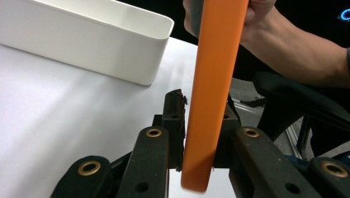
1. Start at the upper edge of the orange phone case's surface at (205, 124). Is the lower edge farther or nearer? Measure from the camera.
Farther
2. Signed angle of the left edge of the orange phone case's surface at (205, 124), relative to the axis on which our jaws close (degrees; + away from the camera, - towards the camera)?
7
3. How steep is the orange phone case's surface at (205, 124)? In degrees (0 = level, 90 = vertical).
70°
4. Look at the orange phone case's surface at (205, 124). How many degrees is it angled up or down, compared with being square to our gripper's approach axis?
Down by 2°
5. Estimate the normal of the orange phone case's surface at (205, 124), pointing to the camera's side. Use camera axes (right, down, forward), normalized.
[-0.11, 0.33, -0.94]
